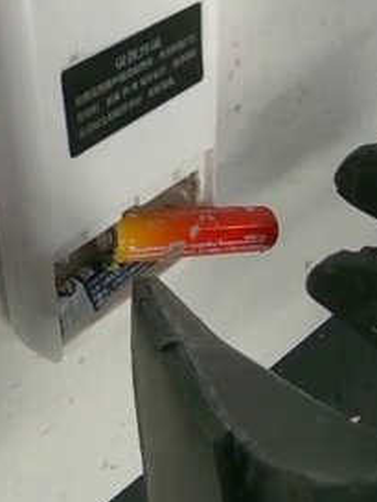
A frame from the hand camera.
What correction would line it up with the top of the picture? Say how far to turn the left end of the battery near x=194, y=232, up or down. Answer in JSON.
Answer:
{"turn": "up", "degrees": 4}
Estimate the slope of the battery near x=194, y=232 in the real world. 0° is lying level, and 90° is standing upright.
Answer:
19°
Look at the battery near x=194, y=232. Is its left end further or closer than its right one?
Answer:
closer
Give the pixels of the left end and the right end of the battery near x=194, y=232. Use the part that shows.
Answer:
x=113, y=237 and x=278, y=226
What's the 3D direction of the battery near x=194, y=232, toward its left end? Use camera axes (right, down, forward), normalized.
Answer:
(-0.82, 0.07, -0.57)
